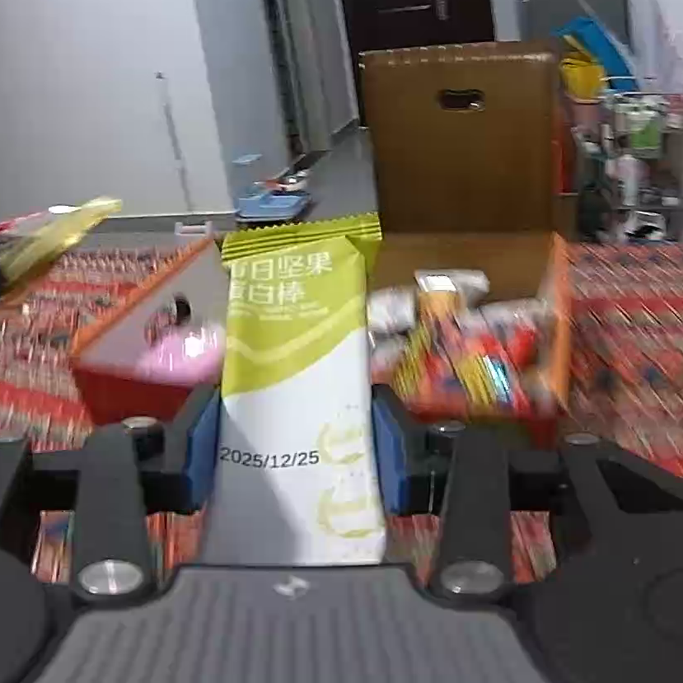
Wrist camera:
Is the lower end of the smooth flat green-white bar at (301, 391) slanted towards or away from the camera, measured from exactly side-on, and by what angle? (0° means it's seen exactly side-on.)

41° towards

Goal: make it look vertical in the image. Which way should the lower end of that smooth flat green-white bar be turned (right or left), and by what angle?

0°

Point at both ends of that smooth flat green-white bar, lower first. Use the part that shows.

(300, 565) and (302, 215)

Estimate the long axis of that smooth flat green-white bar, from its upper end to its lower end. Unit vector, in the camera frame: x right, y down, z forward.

[0.04, 0.74, -0.67]

